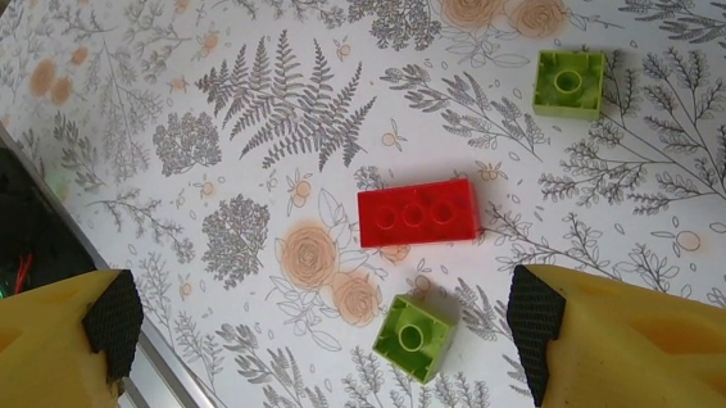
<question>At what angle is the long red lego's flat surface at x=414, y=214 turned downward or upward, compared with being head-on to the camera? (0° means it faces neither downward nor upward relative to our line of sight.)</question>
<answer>7° up.</answer>
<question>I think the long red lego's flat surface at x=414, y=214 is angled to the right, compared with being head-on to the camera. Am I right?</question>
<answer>Nope.</answer>
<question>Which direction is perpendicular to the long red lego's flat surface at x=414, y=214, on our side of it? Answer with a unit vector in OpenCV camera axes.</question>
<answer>[-0.36, -0.14, -0.92]</answer>
